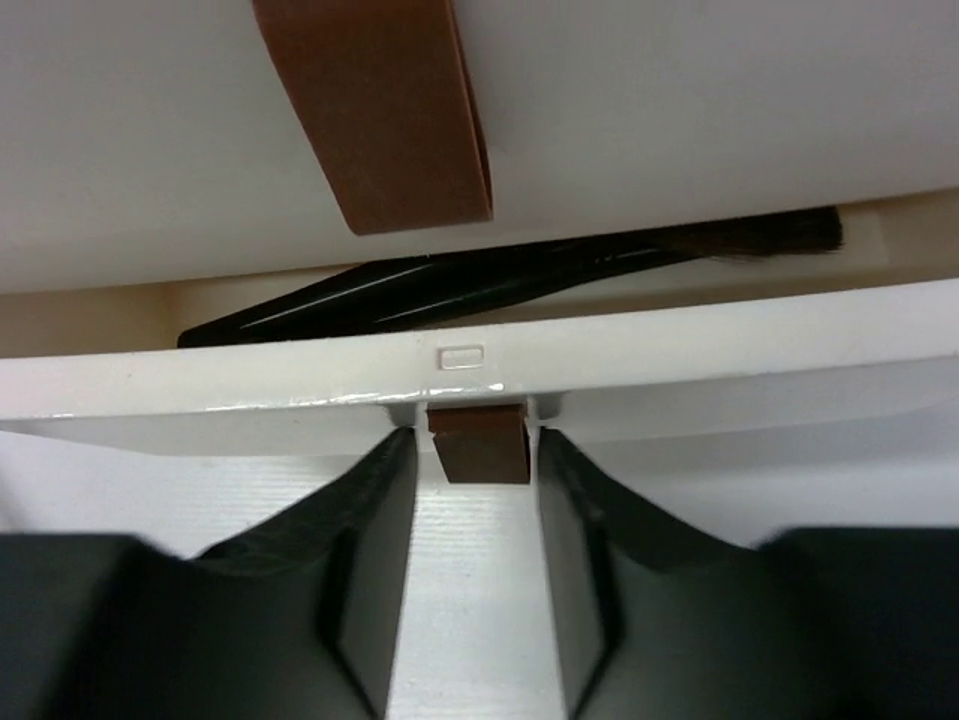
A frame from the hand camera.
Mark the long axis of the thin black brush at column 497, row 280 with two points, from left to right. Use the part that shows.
column 176, row 339 and column 840, row 218
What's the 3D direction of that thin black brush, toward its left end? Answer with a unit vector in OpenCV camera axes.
[-0.97, 0.16, 0.16]
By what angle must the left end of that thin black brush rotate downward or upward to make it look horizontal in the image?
turn it upward by 10°
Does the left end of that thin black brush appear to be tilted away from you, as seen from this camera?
yes
